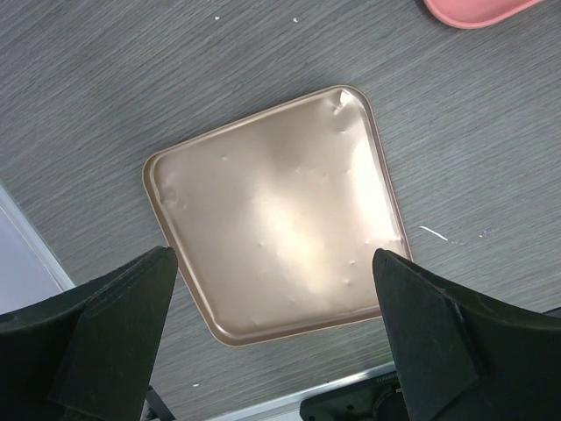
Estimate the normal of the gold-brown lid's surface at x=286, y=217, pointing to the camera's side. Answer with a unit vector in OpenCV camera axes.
(-0.14, 0.30, -0.94)
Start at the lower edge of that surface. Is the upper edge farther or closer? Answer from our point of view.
closer
